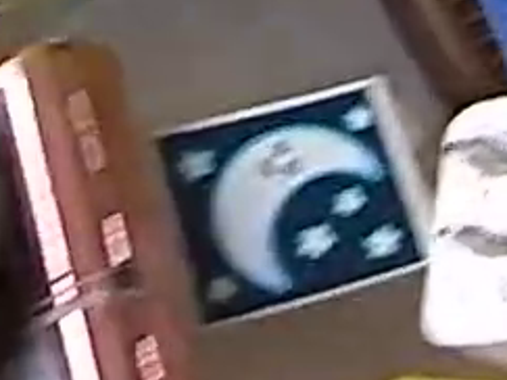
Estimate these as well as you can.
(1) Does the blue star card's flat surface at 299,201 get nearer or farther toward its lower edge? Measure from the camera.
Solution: nearer
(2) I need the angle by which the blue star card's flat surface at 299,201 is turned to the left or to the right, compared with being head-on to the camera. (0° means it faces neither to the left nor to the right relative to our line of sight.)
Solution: 15 deg to the right
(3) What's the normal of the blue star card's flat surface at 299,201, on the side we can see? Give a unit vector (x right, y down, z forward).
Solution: [0.22, -0.27, -0.94]
